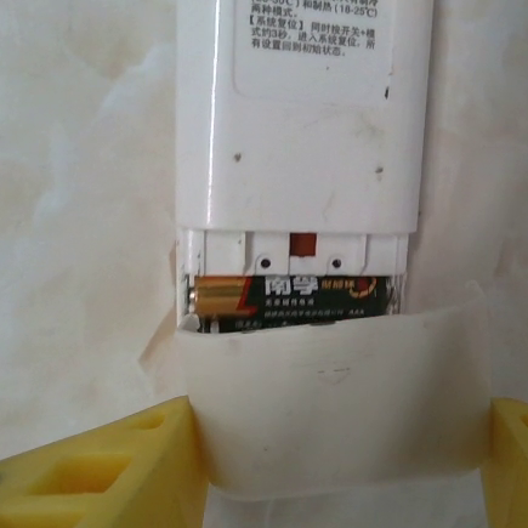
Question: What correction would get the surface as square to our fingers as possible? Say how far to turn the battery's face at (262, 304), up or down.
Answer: turn it down by 7°

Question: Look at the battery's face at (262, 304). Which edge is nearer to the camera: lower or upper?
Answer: upper

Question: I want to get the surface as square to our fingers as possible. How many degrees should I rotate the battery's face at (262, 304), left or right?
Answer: turn it left by 11°

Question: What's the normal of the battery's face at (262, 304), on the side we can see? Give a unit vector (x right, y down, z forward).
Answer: x=0.05, y=0.35, z=-0.94

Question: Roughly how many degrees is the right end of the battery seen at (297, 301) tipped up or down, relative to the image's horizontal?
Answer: up by 3°

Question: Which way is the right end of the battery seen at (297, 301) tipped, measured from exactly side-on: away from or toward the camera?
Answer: away

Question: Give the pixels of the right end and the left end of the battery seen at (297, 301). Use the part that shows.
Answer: (397, 296) and (193, 306)

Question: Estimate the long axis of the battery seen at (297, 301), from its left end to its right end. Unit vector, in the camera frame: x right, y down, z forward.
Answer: x=1.00, y=-0.03, z=0.07

